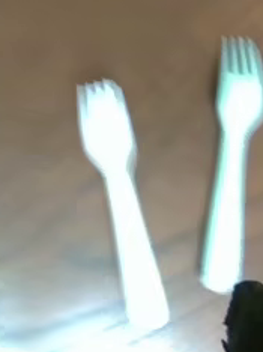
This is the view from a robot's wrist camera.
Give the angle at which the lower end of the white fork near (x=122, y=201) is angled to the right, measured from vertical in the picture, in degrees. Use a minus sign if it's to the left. 14
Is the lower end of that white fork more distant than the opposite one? yes
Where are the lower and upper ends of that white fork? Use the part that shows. (x=153, y=329) and (x=94, y=82)
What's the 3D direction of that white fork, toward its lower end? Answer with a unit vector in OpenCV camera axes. x=0.21, y=0.95, z=0.24
